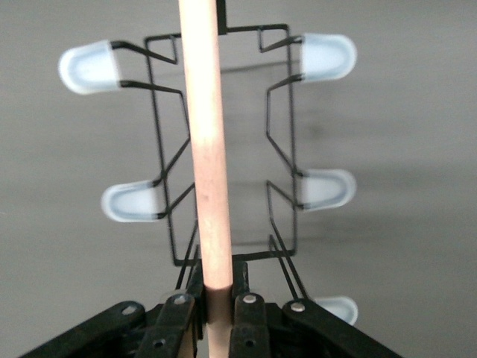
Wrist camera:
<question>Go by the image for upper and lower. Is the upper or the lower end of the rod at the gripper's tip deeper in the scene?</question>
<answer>lower</answer>
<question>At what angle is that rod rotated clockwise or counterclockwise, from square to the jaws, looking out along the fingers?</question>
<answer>CCW by 1°</answer>
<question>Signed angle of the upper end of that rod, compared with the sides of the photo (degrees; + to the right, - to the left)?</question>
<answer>-4</answer>
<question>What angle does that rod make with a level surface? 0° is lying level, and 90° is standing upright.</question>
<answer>1°</answer>
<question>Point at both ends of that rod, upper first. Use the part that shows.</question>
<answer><197, 0> and <223, 357></answer>
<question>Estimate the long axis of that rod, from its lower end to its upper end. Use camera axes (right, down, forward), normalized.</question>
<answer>[-0.05, -0.97, -0.23]</answer>
